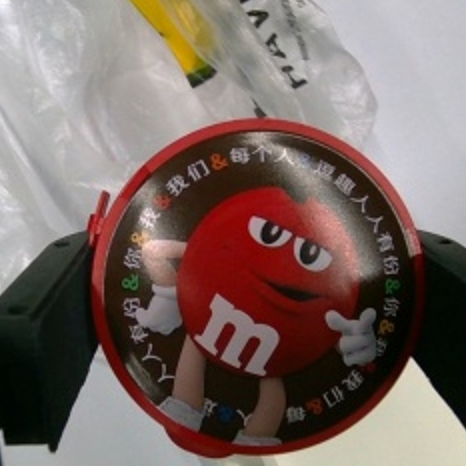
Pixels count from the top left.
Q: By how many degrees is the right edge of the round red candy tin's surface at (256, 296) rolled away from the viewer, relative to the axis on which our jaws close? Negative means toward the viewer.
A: 0
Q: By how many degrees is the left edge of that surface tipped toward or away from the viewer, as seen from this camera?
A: 6 degrees toward
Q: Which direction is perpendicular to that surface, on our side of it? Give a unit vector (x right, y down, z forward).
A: (0.06, 0.06, -1.00)
